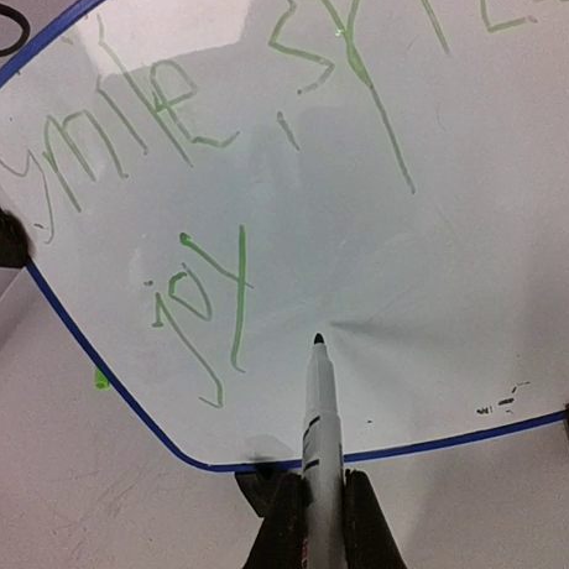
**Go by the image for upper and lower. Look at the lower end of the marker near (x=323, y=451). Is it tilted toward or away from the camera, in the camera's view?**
toward

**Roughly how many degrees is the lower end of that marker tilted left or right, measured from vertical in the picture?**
right by 1 degree

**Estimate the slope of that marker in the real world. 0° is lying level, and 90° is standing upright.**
21 degrees

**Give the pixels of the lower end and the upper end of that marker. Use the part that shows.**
(x=325, y=568) and (x=322, y=334)

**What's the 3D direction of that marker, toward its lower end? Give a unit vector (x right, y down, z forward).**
x=-0.07, y=0.45, z=-0.89

